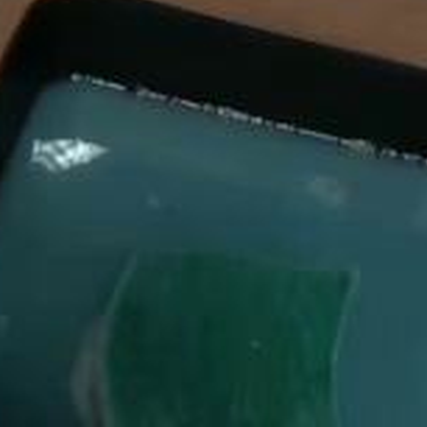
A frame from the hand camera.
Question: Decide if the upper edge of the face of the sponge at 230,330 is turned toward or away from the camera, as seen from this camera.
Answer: Away from the camera

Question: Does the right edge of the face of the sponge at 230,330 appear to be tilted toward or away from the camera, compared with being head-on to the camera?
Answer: Away from the camera

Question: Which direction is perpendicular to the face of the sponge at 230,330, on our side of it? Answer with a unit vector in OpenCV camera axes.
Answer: x=0.23, y=-0.62, z=-0.75

